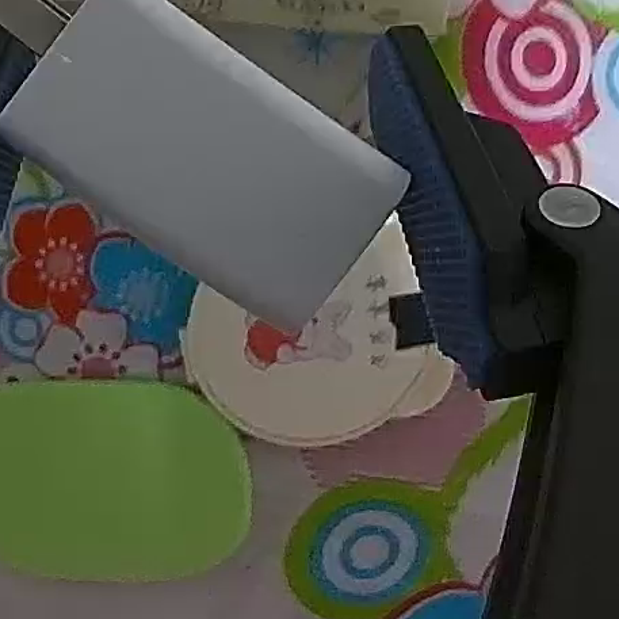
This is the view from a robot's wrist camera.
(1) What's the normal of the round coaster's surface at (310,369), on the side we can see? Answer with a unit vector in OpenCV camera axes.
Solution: x=0.04, y=0.10, z=-0.99
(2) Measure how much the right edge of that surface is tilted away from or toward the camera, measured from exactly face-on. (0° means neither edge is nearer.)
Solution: Away by 2°
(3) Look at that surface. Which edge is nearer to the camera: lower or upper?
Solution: Upper
